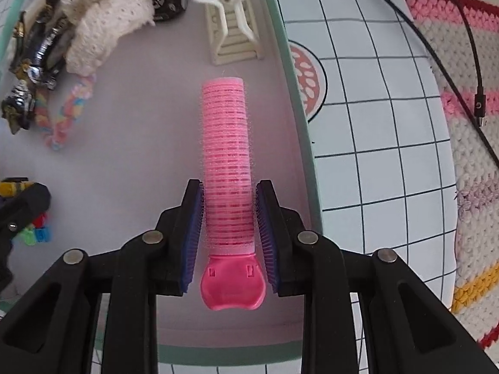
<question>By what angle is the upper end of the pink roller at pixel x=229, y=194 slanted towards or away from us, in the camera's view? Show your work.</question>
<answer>Ends: upper x=225, y=77; lower x=233, y=310
Axis, lower to upper (right, down, forward): [-0.05, -1.00, 0.01]
Result: towards by 1 degree</answer>
